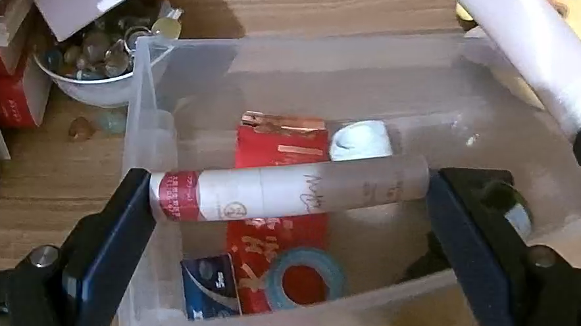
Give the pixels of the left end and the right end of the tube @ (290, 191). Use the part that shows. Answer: (150, 197) and (429, 175)
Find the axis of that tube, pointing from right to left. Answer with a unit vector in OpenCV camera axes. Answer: [-0.99, 0.08, -0.07]
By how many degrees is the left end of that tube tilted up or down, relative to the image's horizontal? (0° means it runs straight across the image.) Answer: 5° down
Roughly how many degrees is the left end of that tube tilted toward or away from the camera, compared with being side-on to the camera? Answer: 4° toward the camera
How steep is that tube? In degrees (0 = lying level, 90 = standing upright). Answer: 6°
